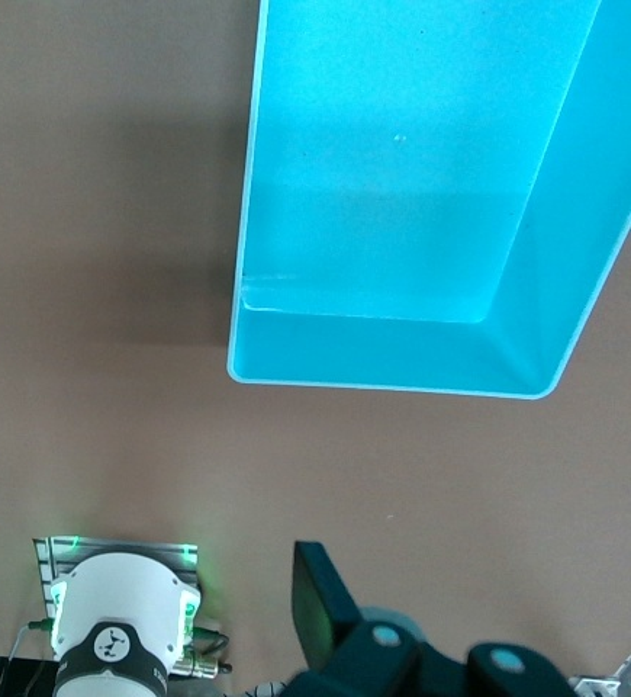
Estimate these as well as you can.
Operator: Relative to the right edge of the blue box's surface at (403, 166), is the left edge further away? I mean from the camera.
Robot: No.
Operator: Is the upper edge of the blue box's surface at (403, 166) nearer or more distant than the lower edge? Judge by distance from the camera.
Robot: Nearer.
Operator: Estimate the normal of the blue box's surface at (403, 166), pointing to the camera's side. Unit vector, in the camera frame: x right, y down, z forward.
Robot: [0.14, 0.50, -0.85]
